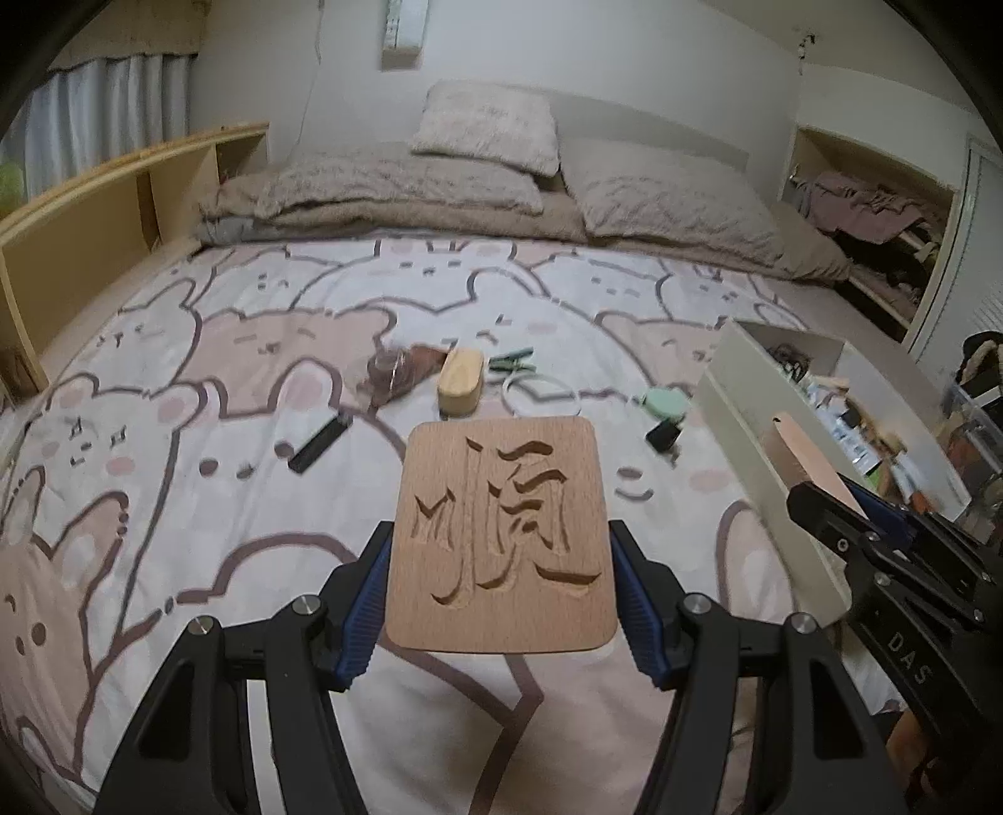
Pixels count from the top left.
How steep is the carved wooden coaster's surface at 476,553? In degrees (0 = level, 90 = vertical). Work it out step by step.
Normal (right, down, forward): [-0.05, -0.64, -0.77]
Up: [0.10, -0.76, -0.65]
Result: 13 deg

